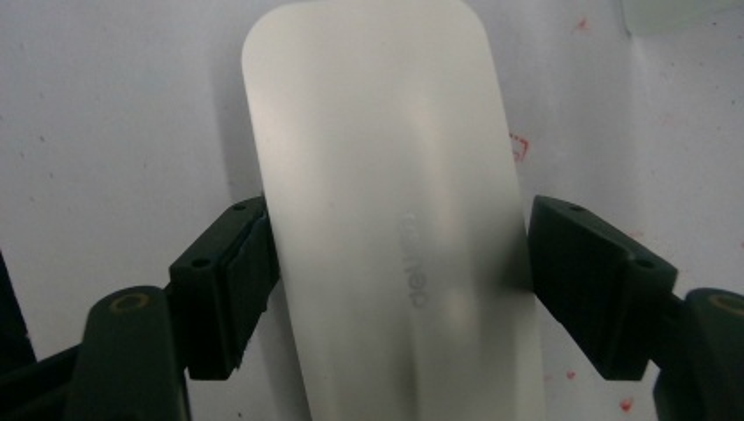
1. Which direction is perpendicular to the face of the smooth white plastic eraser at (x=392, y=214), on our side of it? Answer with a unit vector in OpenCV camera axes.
(0.12, 0.07, -0.99)
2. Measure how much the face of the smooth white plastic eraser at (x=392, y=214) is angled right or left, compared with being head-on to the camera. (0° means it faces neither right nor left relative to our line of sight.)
Right by 10°
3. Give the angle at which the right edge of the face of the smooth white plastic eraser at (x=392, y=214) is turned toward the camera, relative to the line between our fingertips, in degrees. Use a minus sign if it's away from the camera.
-7
